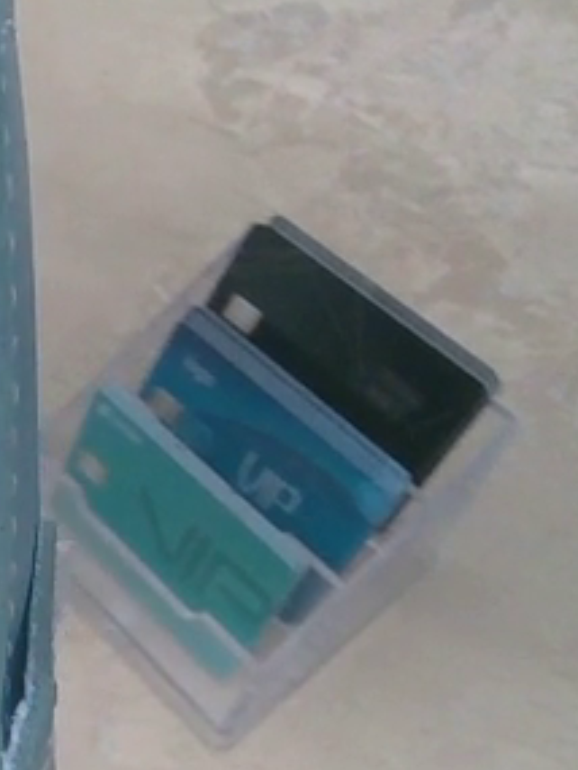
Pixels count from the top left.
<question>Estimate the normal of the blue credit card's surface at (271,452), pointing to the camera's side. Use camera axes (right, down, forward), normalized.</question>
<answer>x=-0.47, y=0.08, z=-0.88</answer>
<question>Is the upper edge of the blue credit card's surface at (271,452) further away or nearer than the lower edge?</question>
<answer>Nearer.</answer>
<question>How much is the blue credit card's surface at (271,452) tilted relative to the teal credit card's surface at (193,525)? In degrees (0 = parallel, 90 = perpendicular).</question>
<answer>8 degrees.</answer>
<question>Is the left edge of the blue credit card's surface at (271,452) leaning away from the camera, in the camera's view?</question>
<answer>Yes.</answer>
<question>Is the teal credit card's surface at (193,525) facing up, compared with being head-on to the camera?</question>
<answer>No.</answer>
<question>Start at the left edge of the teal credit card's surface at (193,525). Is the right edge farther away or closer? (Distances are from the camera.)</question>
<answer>Closer.</answer>
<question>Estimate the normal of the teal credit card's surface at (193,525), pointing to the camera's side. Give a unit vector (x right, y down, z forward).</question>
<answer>x=-0.53, y=0.19, z=-0.82</answer>
